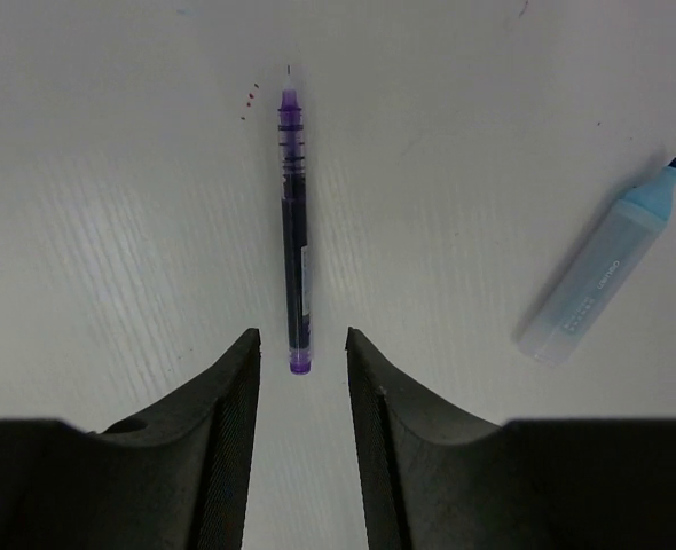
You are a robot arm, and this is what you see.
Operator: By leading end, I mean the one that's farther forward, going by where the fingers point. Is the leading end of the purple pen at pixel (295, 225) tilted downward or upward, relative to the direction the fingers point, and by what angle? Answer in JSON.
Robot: {"direction": "up", "degrees": 60}
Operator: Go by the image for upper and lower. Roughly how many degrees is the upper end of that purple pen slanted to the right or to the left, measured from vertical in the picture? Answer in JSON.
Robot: {"direction": "left", "degrees": 2}
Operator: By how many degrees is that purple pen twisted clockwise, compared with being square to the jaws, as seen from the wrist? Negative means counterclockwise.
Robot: -1
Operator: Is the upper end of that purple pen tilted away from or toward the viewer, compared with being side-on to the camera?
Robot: toward
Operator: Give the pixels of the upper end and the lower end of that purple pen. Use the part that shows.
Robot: (289, 66) and (300, 374)
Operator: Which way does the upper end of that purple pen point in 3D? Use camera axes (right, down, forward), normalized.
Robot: (0.00, -0.95, -0.33)
